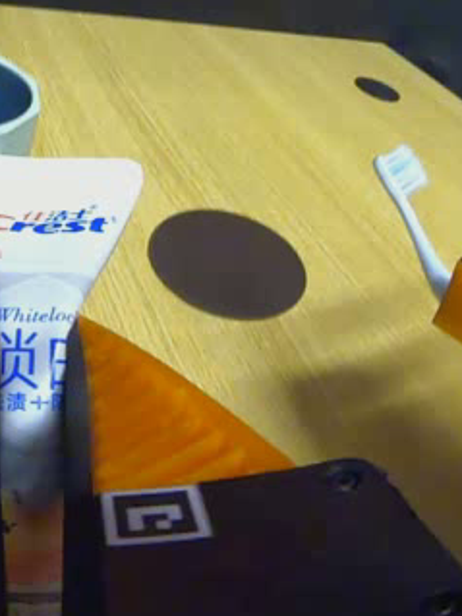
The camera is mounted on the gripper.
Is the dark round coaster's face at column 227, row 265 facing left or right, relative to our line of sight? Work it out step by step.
Normal (right, down, forward): [0.36, -0.58, -0.73]
Result: right
